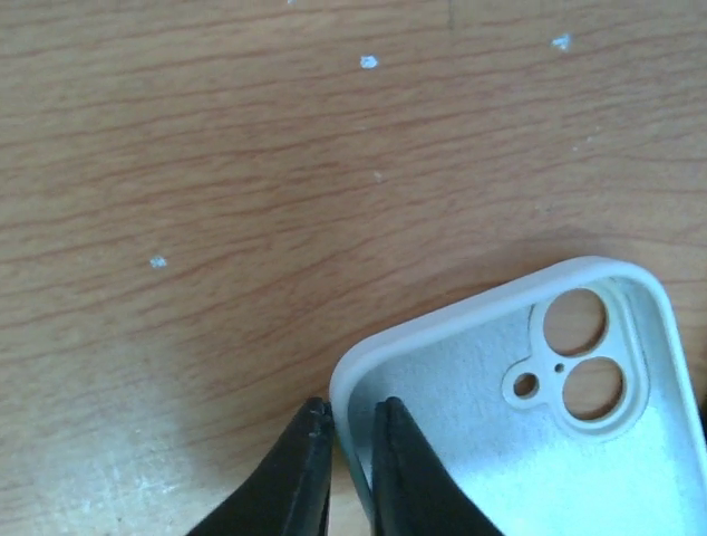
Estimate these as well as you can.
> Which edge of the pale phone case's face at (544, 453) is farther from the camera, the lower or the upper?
Lower
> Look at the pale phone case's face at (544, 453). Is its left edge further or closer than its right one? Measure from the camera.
Closer
